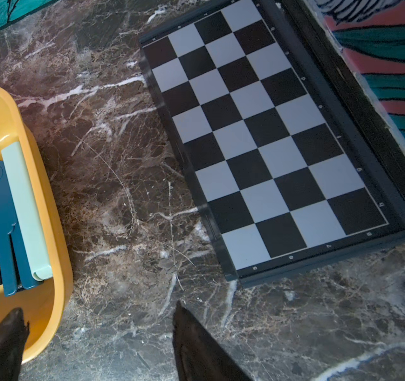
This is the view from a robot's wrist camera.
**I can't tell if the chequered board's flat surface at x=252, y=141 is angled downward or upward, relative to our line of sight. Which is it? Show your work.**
Normal (right, down, forward): (0.23, -0.21, -0.95)
Result: up

